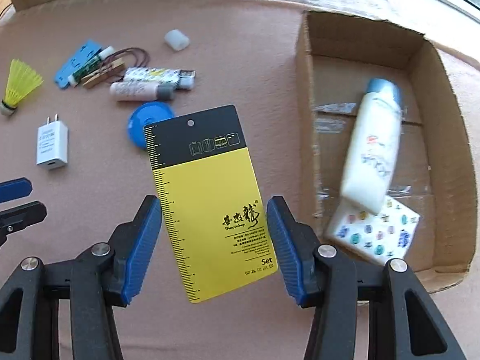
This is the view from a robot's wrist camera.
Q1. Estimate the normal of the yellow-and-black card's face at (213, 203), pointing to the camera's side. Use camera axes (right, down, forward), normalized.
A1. x=0.14, y=-0.05, z=-0.99

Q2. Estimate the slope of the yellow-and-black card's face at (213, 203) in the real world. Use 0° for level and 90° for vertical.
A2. 13 degrees.

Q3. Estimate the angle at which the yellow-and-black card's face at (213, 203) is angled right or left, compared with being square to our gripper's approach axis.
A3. 2 degrees right.

